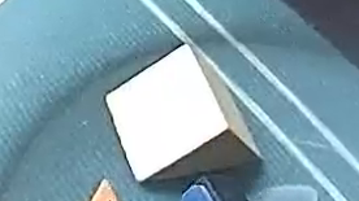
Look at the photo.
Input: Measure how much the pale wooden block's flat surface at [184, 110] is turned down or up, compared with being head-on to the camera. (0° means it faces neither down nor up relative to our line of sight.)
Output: up by 24 deg
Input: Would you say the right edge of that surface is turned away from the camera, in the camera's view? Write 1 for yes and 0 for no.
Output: 0
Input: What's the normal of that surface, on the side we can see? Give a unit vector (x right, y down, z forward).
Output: x=-0.43, y=-0.38, z=-0.82
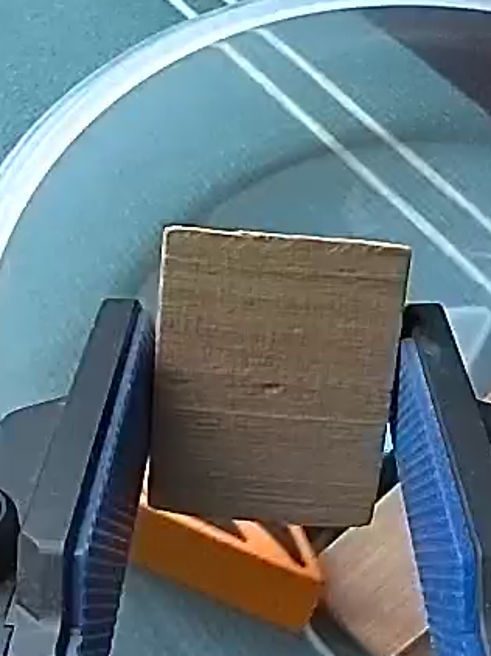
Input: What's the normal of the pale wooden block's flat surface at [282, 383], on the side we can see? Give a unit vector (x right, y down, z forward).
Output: x=-0.04, y=0.33, z=-0.94
